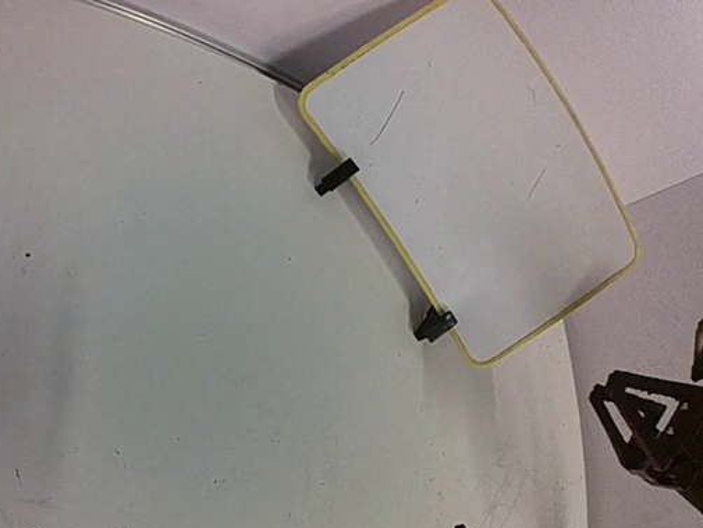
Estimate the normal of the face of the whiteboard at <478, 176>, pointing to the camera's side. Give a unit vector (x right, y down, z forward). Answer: [-0.02, 0.17, -0.99]
